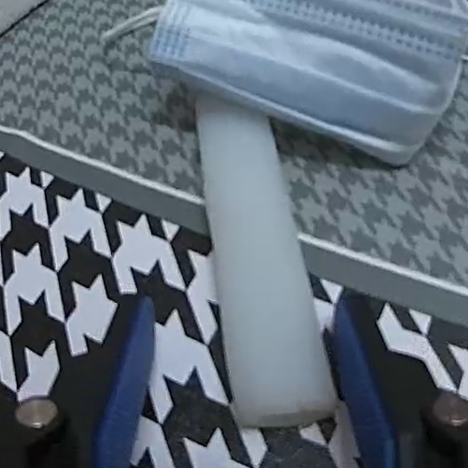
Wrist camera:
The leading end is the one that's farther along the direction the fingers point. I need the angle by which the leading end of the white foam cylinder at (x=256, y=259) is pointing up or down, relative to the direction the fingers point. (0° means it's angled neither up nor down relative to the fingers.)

32° up

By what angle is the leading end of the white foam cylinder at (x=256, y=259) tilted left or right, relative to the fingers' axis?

9° left

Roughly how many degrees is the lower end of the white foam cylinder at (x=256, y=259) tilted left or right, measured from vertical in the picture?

10° right

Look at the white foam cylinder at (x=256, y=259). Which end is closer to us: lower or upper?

lower

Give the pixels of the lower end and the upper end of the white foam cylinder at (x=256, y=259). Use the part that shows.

(x=286, y=429) and (x=226, y=88)

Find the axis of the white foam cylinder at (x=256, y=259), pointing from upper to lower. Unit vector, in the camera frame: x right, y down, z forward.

[0.12, 0.80, -0.58]

